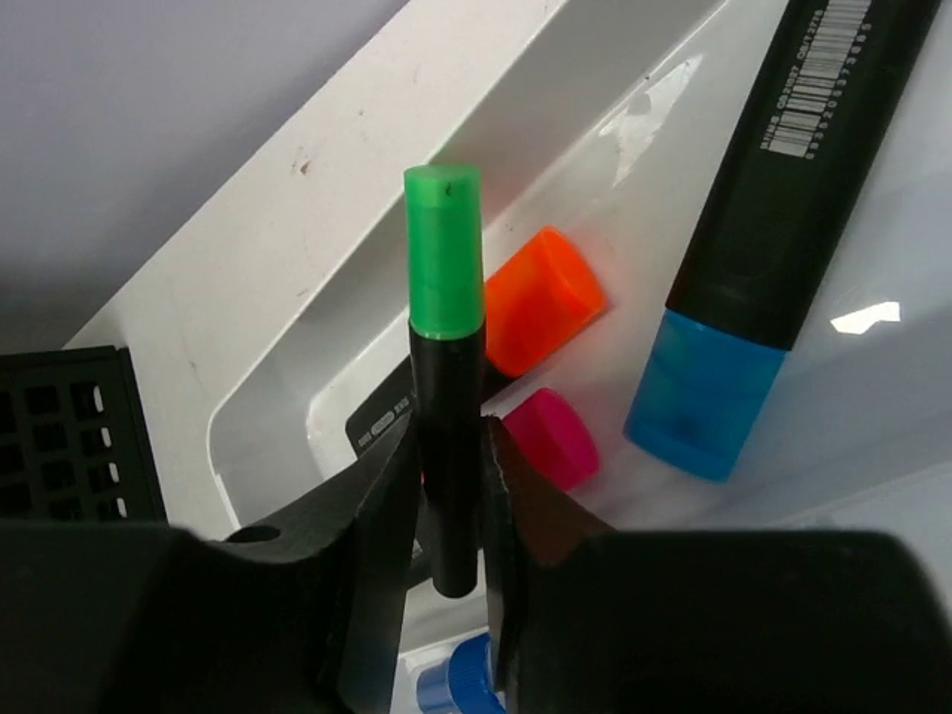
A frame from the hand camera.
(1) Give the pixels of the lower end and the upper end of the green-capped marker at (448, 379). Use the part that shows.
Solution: (455, 596) and (442, 165)
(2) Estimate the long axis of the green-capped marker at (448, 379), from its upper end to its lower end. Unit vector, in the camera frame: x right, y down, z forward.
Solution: x=0.00, y=0.88, z=0.48
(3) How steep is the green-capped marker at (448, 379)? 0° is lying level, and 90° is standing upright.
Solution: 17°
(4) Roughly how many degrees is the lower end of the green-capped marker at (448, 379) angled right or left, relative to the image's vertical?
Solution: 2° right
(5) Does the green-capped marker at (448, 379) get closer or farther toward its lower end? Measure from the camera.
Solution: farther
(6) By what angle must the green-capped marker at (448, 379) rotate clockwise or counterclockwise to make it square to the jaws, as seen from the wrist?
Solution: turn it 1° clockwise
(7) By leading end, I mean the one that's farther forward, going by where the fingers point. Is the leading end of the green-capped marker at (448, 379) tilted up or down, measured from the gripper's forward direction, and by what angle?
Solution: 69° up
